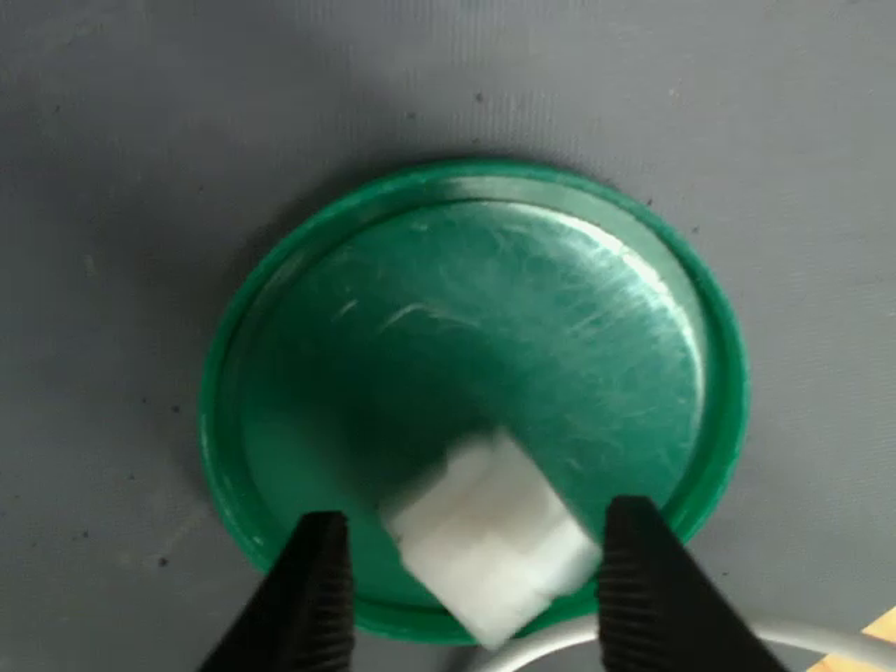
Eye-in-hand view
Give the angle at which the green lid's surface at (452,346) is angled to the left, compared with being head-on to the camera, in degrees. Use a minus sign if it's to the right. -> -2
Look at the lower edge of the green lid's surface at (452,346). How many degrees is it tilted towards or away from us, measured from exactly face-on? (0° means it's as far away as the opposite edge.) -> 25° away from us.
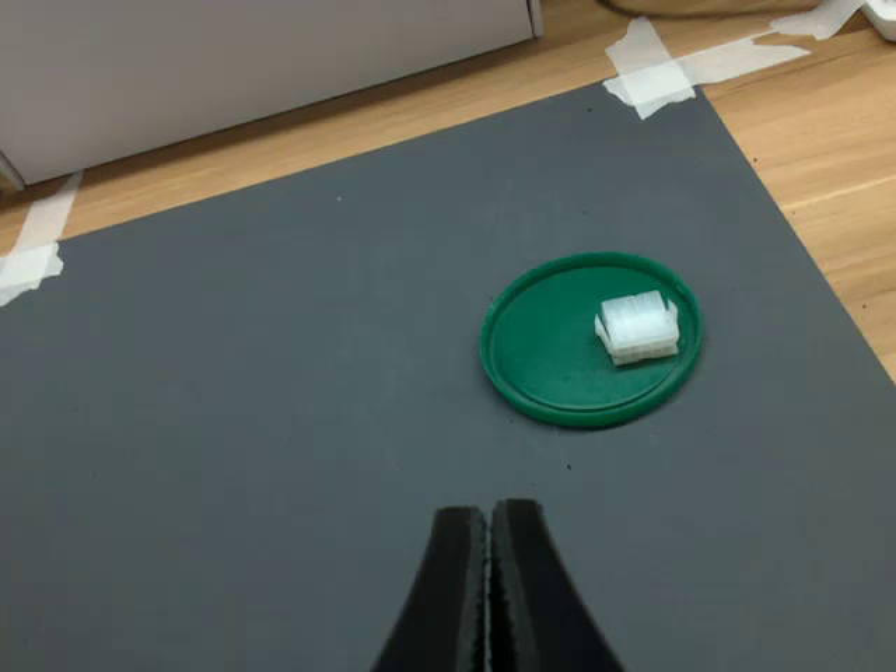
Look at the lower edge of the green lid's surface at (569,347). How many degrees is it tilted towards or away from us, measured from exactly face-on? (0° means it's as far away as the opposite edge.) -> 41° towards us.
